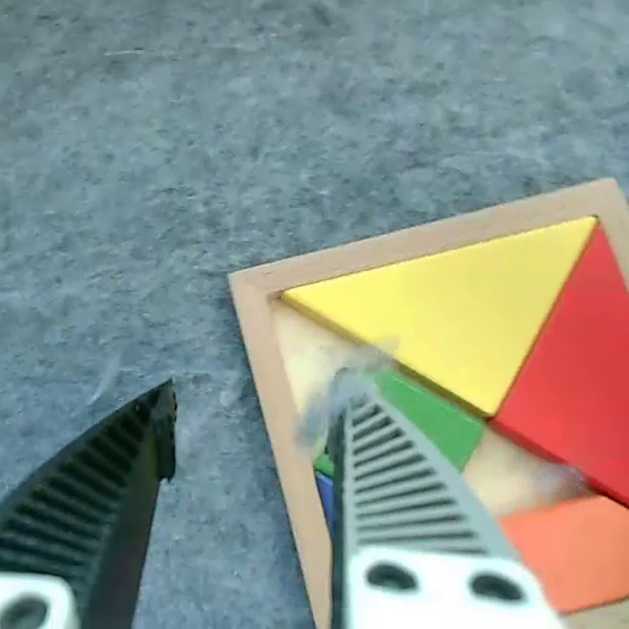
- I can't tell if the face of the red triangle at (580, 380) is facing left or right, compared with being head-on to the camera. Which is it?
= right
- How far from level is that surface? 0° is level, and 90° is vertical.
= 1°
